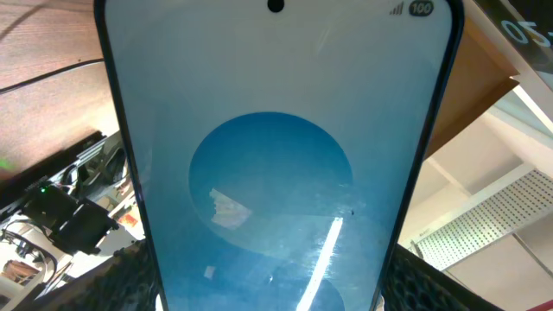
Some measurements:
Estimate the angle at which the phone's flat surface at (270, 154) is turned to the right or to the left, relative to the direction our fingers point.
0 deg
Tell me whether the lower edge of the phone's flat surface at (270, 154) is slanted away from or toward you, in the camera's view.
Away from me
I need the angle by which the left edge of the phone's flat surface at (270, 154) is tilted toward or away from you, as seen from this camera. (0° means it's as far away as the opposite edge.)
1 deg away from me
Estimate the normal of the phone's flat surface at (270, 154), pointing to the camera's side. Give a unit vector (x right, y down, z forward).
x=0.00, y=0.41, z=-0.91
